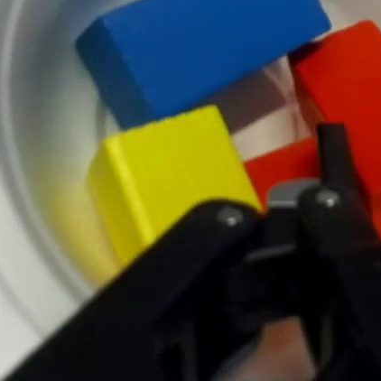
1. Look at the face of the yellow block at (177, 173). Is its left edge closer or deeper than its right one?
Closer.
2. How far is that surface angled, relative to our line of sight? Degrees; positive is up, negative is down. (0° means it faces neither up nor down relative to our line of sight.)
18
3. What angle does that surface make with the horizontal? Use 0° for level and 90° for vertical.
10 deg.
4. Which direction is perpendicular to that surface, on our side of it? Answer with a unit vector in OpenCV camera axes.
x=0.26, y=-0.28, z=-0.93
